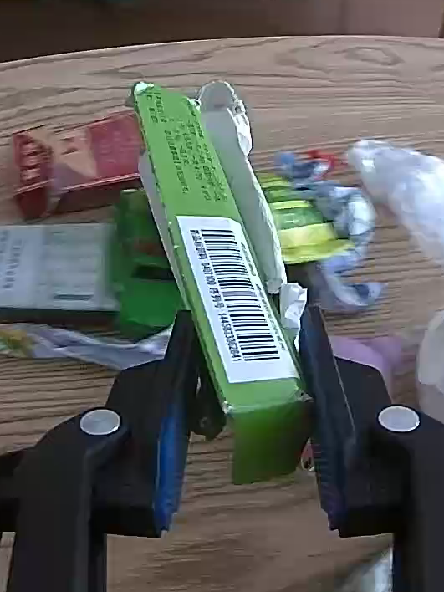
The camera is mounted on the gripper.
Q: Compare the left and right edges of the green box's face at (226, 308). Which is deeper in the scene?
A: right
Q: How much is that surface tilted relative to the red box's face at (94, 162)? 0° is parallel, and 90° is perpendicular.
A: 6 deg
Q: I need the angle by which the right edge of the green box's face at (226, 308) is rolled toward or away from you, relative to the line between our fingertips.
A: away by 8 deg
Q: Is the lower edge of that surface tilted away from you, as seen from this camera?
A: no
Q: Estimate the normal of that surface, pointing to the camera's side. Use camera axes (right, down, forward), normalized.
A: x=0.12, y=-0.56, z=-0.82
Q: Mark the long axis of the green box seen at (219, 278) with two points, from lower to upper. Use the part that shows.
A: (287, 473) and (156, 79)
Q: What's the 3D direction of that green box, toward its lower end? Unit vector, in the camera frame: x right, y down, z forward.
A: x=0.27, y=0.82, z=-0.50
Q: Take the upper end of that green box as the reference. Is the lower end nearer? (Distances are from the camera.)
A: yes
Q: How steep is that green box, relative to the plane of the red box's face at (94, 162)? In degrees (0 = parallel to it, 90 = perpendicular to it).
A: 3 deg
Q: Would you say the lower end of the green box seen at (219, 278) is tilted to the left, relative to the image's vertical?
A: no
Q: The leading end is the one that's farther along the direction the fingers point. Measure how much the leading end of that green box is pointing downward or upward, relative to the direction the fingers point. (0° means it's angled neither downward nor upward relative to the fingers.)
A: up by 33 deg
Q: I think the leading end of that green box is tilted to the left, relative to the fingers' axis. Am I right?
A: yes
